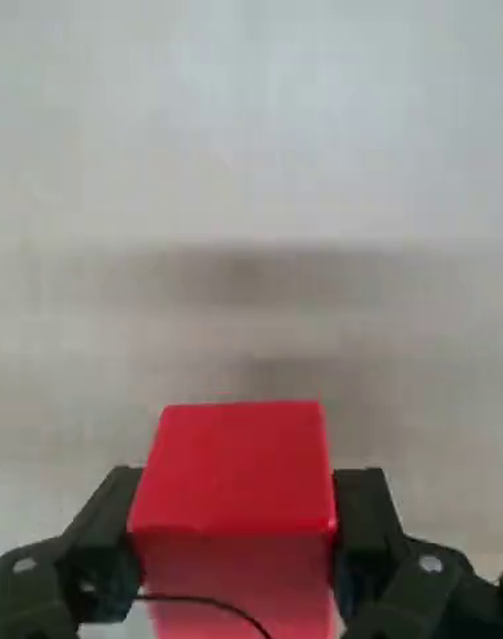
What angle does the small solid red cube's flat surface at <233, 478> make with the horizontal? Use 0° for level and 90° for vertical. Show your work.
Normal (right, down, forward): (-0.05, -0.91, -0.41)
Up: (-0.05, 0.29, -0.96)
Result: 83°

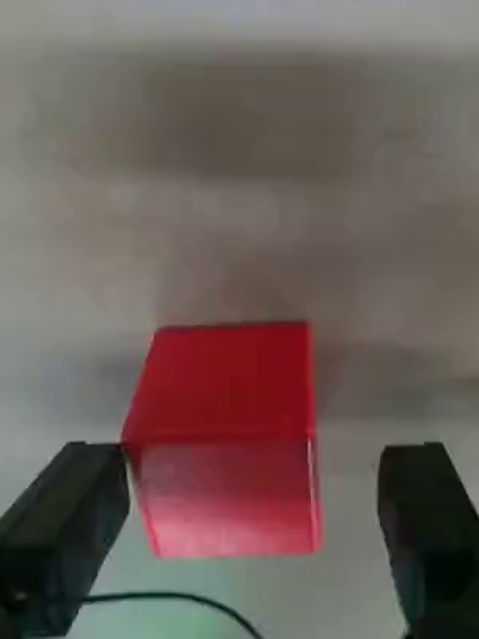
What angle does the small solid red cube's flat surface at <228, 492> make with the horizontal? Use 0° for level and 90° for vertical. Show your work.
Normal (right, down, forward): (-0.09, 0.54, -0.84)
Up: (-0.08, 0.55, -0.83)
Result: 1°

